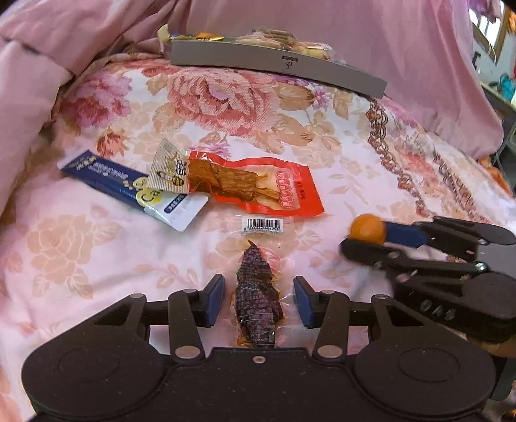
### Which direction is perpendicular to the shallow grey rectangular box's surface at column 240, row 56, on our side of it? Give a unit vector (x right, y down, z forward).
[0.12, 0.77, -0.62]

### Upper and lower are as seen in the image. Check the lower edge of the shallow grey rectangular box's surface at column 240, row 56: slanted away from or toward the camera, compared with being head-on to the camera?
Away

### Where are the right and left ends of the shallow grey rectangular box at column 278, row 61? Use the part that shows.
column 384, row 91 and column 168, row 53

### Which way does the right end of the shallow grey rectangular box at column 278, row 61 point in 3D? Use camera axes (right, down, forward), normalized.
[0.97, 0.02, 0.22]

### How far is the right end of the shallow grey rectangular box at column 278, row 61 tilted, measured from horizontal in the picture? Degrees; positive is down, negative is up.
10

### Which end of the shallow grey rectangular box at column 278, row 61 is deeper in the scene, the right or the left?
Right

